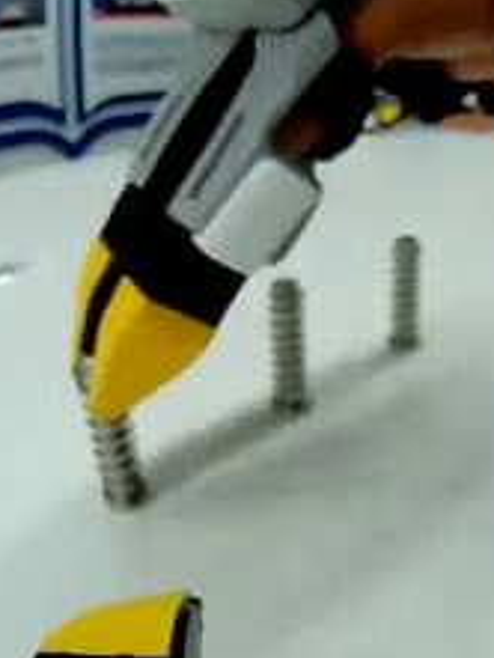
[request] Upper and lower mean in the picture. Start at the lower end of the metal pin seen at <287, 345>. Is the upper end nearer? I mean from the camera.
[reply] yes
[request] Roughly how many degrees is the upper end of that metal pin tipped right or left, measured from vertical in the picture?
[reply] 3 degrees left
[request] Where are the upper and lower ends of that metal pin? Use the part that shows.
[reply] <283, 278> and <291, 412>
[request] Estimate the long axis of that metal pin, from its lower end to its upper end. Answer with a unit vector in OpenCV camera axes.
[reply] x=-0.07, y=-0.91, z=-0.40
